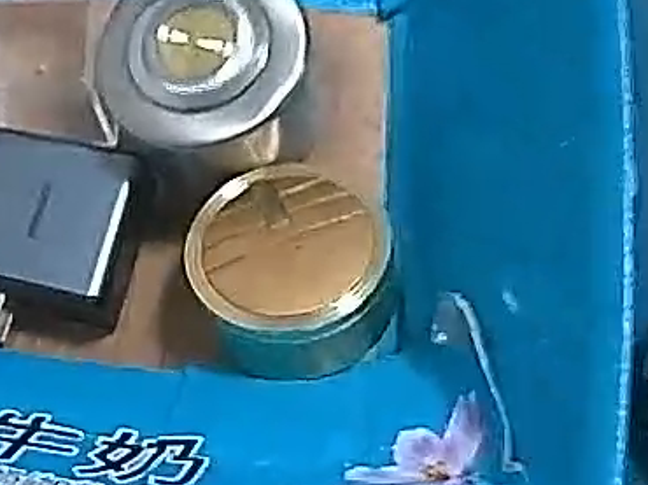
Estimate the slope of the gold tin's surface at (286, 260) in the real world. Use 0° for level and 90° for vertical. 9 degrees.
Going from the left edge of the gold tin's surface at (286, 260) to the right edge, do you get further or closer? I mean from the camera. Closer.
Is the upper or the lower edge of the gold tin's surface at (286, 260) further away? Upper.
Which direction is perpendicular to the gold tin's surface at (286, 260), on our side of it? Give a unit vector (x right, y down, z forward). (-0.10, -0.43, -0.90)
